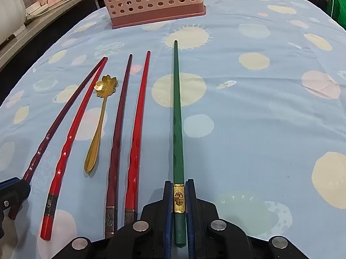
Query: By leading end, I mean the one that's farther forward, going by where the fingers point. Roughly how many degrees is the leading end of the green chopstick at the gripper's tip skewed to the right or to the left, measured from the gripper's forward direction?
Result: 2° to the left.
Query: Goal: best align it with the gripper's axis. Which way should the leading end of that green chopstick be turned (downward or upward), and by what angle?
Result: Turn it 36° downward.
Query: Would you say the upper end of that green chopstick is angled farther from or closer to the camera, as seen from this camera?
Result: Farther from the camera.
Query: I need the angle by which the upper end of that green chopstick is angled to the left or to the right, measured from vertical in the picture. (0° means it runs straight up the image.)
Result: 1° to the left.
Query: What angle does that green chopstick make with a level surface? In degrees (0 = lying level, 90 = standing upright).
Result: 3°.
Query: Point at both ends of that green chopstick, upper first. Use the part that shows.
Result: [175, 40] and [180, 247]
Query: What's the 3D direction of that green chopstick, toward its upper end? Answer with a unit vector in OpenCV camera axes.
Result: (0.00, -0.75, 0.66)
